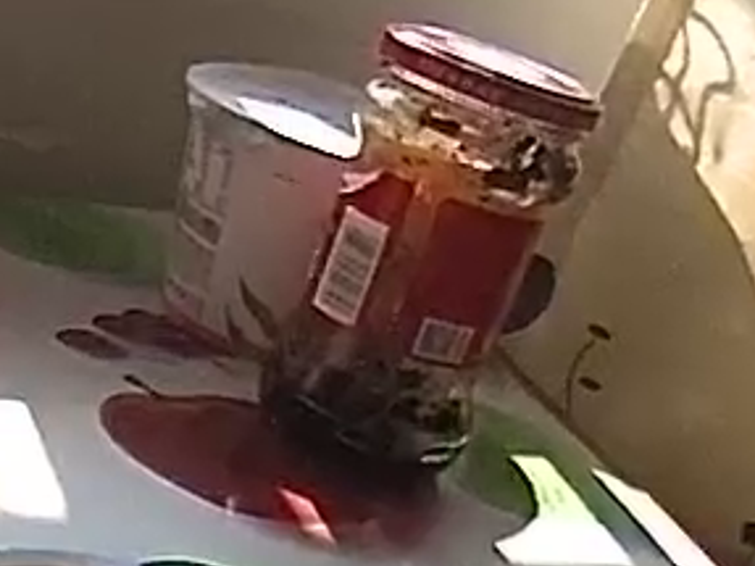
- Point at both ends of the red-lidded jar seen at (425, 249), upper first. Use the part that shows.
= (503, 47) and (348, 453)
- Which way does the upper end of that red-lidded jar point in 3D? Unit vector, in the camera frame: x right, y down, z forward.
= x=0.33, y=-0.91, z=-0.27
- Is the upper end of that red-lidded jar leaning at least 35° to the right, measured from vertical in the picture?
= No
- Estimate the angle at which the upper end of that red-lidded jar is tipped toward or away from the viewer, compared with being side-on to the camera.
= 14° toward
